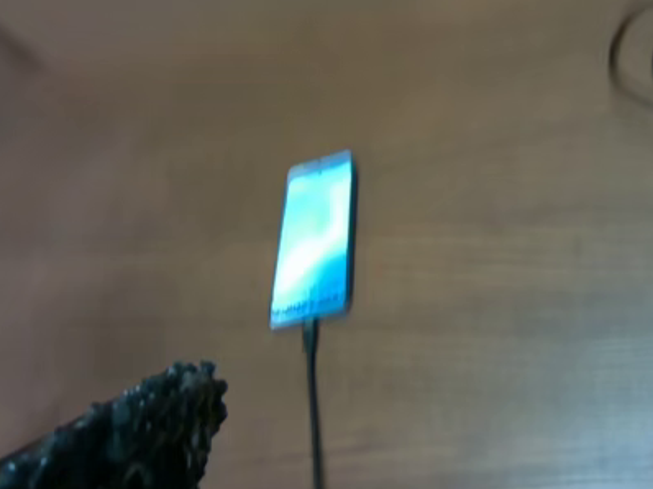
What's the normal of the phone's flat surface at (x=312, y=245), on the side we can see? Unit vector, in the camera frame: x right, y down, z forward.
(-0.56, -0.45, -0.70)
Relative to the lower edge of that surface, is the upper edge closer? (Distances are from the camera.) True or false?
false
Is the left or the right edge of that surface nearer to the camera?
the right edge
